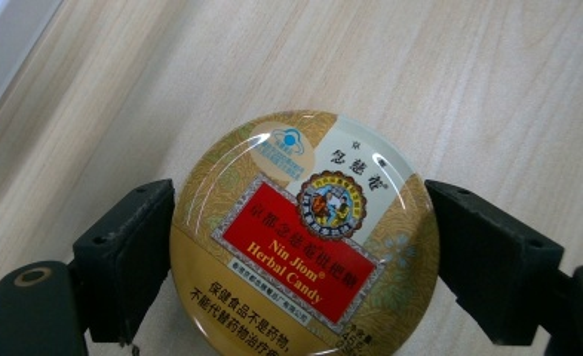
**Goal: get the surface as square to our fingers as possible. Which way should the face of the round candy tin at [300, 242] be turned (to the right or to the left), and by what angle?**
Turn it 1° to the left

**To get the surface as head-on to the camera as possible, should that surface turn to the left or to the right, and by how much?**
Turn it 7° to the left

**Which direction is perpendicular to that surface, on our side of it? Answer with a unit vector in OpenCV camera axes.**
x=0.09, y=-0.14, z=-0.99

